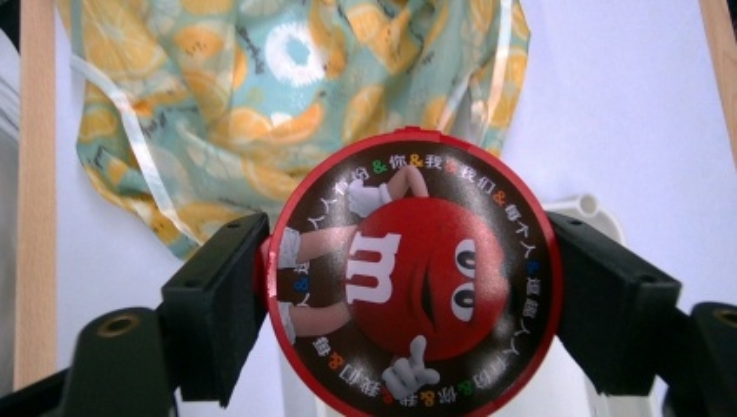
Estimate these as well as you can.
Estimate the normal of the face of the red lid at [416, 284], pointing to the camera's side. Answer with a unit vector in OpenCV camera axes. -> (0.01, -0.05, -1.00)
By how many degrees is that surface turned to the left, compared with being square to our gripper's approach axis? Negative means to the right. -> 0
